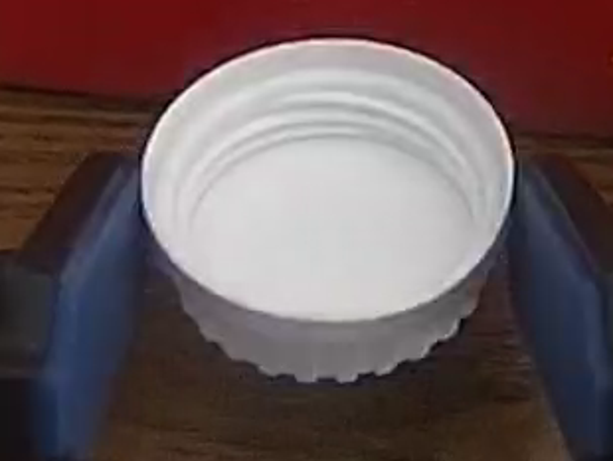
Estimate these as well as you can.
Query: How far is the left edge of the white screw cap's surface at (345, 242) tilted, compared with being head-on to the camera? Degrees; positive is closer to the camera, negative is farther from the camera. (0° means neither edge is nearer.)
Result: -2
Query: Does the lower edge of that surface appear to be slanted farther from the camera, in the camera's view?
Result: No
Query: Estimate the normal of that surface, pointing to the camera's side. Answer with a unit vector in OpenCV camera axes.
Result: x=-0.04, y=-0.69, z=-0.73
